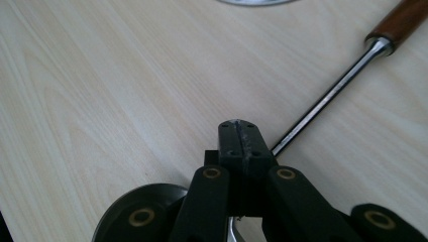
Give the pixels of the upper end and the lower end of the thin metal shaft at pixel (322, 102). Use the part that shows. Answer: (385, 38) and (272, 153)
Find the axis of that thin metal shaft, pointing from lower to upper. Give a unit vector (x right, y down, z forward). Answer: [0.71, -0.70, 0.03]
